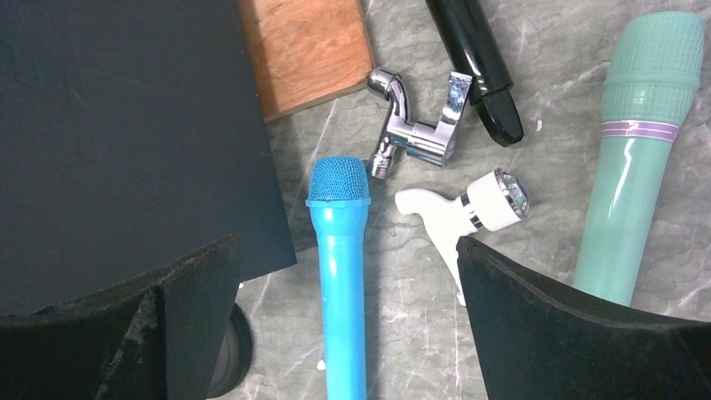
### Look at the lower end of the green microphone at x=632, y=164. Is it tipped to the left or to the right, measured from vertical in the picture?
Left.

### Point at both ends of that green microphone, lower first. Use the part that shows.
x=596, y=297 and x=673, y=11

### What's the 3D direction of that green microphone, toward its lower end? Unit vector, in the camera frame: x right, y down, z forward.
x=-0.12, y=0.97, z=0.20

